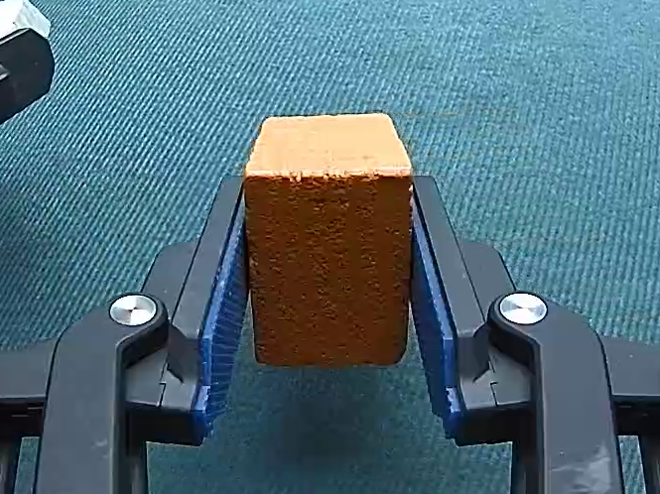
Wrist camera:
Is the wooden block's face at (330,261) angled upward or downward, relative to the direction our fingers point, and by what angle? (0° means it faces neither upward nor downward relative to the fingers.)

Up by 9°.

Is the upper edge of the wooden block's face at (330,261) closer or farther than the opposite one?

Closer.

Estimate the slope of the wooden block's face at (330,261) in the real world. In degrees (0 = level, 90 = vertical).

49°.

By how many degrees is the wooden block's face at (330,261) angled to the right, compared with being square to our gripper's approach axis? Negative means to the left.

-1

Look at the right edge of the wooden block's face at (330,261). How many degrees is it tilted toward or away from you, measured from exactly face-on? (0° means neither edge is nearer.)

Toward by 2°.

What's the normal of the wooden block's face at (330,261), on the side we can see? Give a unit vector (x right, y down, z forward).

[-0.03, 0.43, -0.90]

